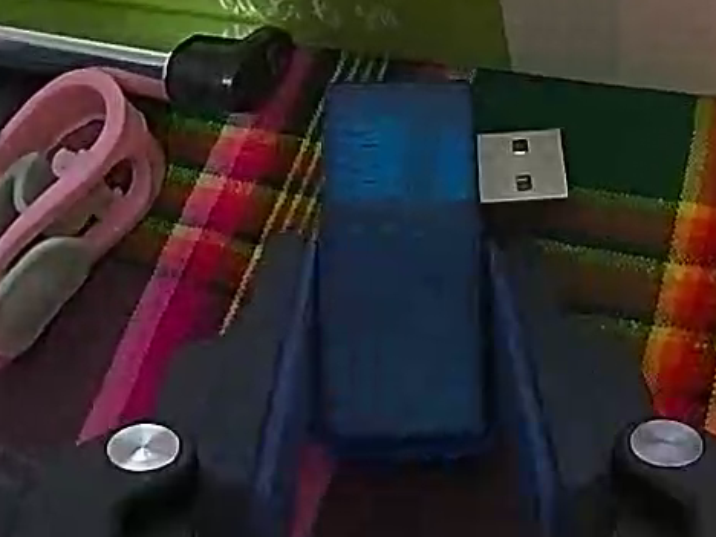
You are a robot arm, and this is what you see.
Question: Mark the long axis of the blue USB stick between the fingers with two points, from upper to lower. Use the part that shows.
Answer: (391, 78) and (405, 463)

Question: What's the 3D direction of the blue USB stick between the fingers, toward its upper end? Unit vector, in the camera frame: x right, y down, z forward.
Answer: (-0.01, -0.93, 0.36)

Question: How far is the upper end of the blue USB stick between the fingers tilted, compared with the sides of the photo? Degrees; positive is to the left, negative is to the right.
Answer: 2

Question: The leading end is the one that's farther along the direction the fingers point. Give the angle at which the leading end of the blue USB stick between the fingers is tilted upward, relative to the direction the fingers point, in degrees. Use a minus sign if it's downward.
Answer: 40

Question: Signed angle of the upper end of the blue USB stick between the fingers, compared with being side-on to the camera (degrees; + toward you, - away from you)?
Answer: -22

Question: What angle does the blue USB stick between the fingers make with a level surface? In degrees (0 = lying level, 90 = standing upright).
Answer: 4°

